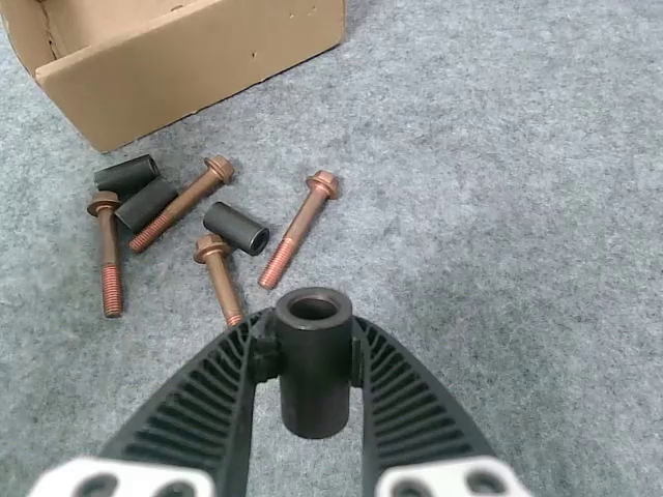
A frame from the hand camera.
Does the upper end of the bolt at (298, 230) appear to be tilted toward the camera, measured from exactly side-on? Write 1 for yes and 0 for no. 0
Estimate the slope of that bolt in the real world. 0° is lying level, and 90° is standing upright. 5°
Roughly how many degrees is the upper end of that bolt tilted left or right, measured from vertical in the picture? right by 31°
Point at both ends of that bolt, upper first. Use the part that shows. (331, 173) and (264, 287)
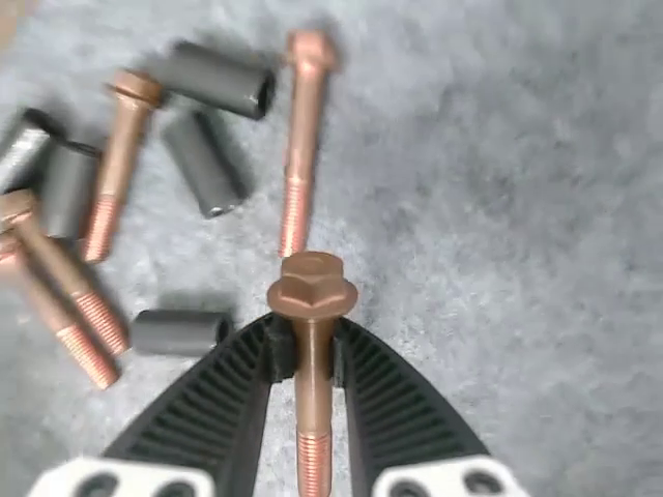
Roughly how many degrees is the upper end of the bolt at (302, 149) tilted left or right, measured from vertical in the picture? right by 6°
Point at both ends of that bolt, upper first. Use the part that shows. (314, 30) and (290, 257)
